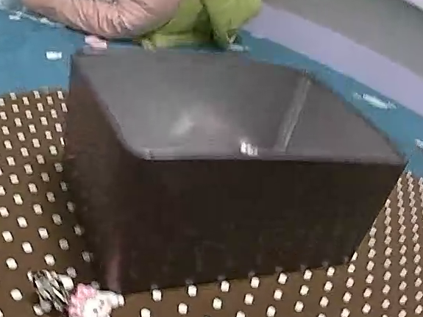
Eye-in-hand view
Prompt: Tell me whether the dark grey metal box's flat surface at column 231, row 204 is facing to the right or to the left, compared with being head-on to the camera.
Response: Right.

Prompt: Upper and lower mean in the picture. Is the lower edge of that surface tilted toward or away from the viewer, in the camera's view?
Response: Away.

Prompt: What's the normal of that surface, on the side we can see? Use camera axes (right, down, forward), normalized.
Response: (0.41, 0.57, -0.71)

